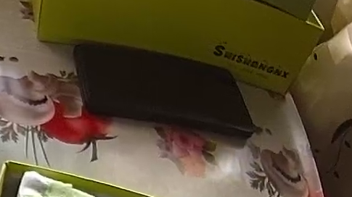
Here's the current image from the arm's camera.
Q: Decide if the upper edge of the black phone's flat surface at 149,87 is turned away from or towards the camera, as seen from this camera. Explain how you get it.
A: Normal (right, down, forward): (0.38, -0.66, -0.65)
Result: away
